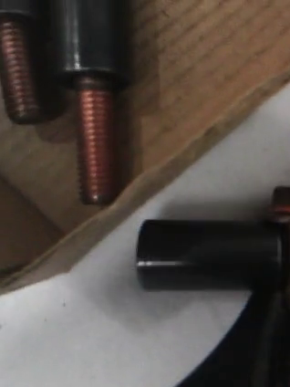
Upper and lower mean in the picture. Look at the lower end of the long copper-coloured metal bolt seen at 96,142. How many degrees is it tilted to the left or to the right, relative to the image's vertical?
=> Right by 2°.
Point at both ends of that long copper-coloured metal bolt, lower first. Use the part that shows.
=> 97,205 and 94,76
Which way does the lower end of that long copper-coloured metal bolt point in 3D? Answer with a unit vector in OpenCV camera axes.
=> (0.02, 1.00, 0.01)
